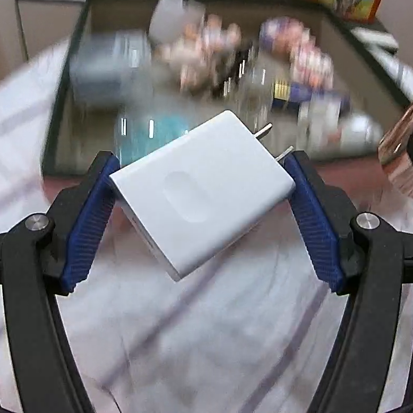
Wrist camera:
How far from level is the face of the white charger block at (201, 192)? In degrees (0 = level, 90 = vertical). 10 degrees
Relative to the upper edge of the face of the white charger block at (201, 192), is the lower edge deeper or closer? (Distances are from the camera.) closer
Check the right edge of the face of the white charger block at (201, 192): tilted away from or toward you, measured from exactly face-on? away from me
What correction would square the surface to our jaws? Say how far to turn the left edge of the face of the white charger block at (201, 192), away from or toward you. turn it 7 degrees away from me
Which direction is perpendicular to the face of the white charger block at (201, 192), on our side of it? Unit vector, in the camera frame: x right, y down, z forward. (0.16, -0.30, -0.94)
